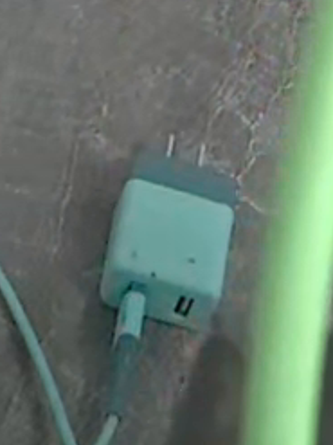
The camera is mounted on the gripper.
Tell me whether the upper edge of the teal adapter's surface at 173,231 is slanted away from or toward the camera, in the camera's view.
away

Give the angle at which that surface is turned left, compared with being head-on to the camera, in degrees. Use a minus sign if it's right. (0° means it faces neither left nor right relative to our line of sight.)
-19

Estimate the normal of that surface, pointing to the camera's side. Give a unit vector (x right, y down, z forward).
x=0.30, y=-0.44, z=-0.85

